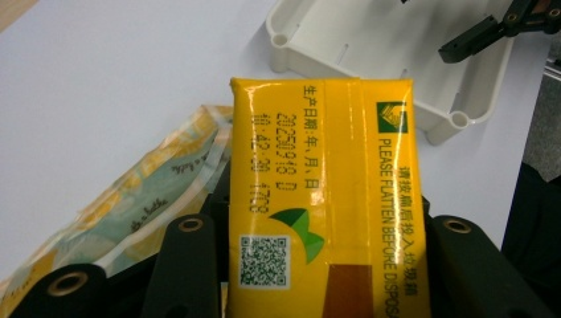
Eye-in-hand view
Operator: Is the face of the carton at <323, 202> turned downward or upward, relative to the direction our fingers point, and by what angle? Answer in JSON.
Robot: {"direction": "up", "degrees": 26}
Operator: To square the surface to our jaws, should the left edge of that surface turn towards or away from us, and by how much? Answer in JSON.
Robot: {"turn": "none", "degrees": 0}
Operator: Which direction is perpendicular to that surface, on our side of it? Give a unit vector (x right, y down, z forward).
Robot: [0.00, -0.14, -0.99]
